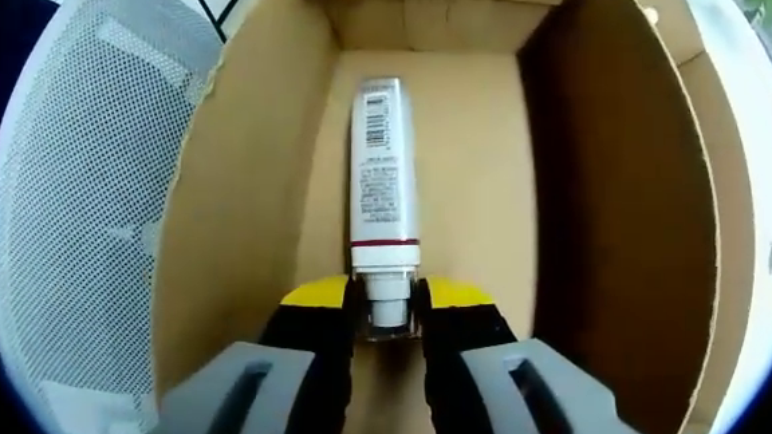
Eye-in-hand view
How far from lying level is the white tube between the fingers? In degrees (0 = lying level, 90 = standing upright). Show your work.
Ends: upper (380, 77); lower (386, 340)
Axis, lower to upper (right, down, forward): (-0.03, -0.99, 0.11)
Up: (-0.13, -0.19, -0.97)
Result: 5 deg

